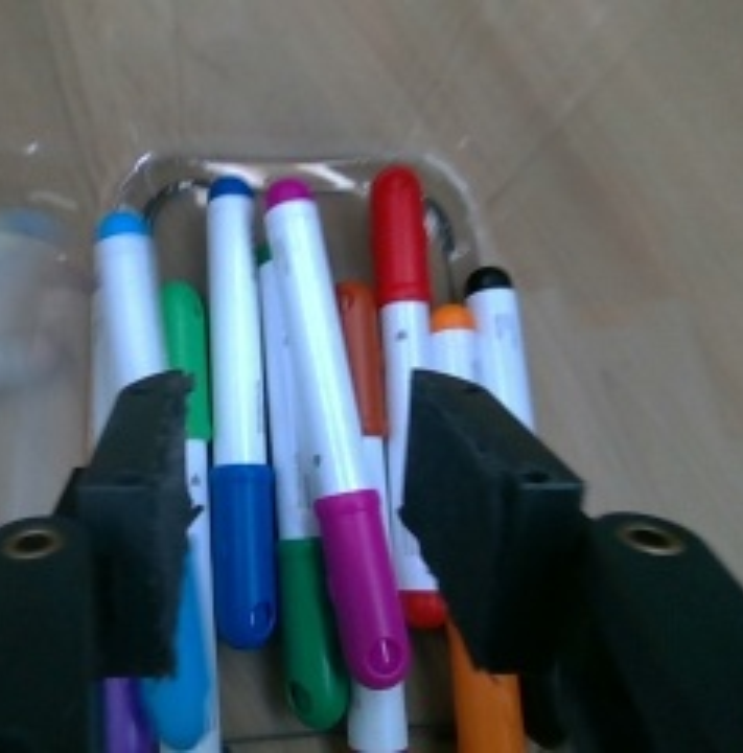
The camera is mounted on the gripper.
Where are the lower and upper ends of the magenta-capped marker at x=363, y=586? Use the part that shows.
x=382, y=687 and x=346, y=493
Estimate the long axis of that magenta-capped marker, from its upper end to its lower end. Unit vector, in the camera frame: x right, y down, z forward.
[0.19, 0.96, -0.22]
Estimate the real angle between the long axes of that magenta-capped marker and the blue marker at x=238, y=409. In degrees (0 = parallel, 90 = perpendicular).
6°
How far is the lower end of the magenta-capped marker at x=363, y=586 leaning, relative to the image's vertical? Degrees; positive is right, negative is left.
10
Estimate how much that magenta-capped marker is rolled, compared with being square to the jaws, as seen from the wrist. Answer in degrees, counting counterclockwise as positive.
10
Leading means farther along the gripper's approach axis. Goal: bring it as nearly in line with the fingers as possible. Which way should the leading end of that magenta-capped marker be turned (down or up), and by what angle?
turn it down by 57°
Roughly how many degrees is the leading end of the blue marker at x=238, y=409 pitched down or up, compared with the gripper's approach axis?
up by 59°
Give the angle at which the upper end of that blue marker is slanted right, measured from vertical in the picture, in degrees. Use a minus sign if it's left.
-2
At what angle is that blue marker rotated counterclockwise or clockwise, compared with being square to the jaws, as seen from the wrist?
counterclockwise by 3°
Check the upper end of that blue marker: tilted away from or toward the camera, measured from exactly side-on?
away
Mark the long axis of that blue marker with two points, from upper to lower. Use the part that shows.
x=228, y=177 and x=248, y=648
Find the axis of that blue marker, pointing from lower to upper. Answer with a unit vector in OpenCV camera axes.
[-0.09, -0.97, 0.22]
